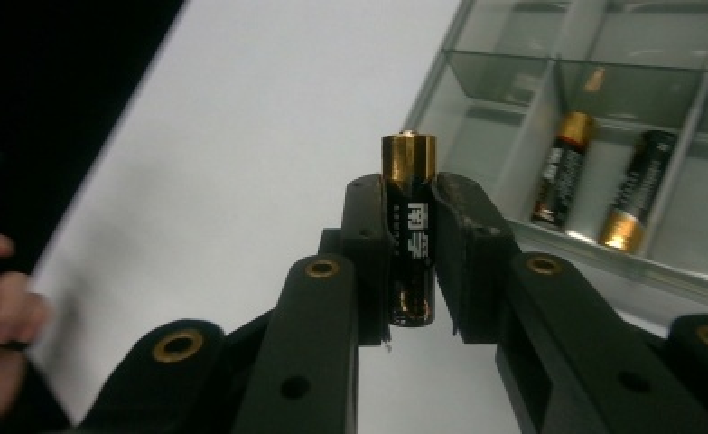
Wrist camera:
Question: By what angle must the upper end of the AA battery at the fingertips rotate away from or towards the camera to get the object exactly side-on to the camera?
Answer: Turn it 1 degree towards the camera

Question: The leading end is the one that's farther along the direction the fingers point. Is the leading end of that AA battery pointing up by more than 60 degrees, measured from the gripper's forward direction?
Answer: Yes

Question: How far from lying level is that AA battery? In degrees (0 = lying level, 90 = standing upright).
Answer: 16 degrees

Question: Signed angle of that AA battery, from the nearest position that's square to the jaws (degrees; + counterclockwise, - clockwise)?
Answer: 2

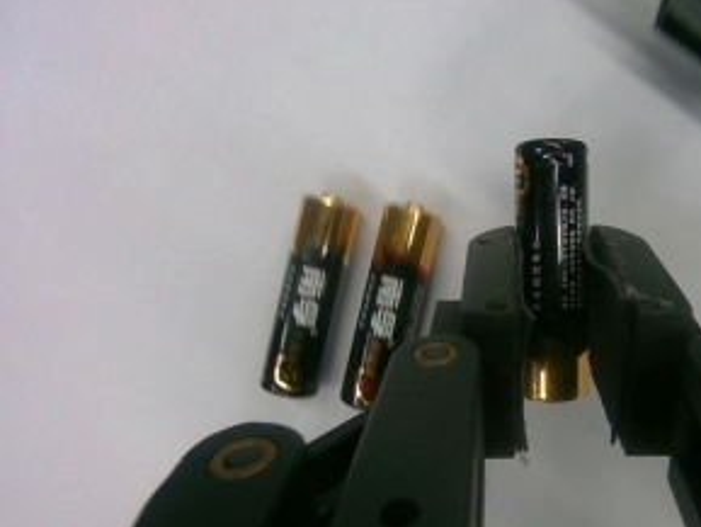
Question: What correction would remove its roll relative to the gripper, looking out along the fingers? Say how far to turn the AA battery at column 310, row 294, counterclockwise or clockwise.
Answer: Turn it 15 degrees counterclockwise

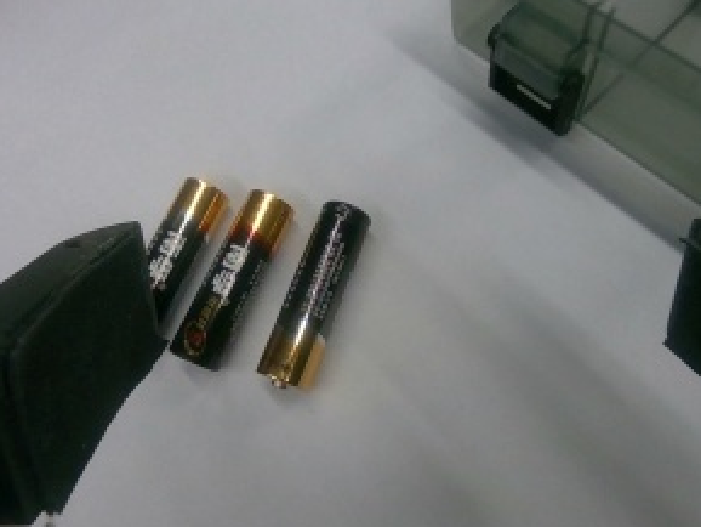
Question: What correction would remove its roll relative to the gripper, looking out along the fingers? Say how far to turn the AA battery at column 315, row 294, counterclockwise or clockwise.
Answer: Turn it 22 degrees counterclockwise

